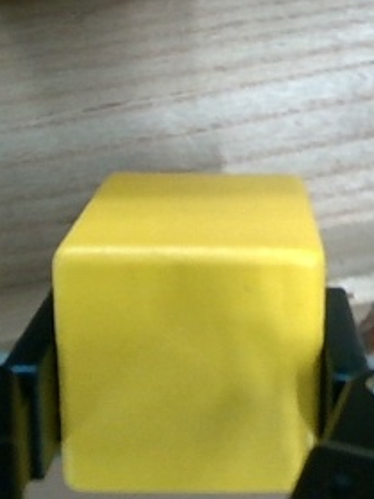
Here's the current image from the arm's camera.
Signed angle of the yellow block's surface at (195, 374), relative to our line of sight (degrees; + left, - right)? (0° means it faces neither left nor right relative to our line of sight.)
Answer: 3
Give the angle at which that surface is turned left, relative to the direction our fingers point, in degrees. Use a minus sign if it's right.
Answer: -1
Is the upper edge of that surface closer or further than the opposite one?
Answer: Closer.
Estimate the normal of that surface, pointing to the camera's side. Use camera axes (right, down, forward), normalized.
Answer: x=-0.06, y=0.34, z=-0.94
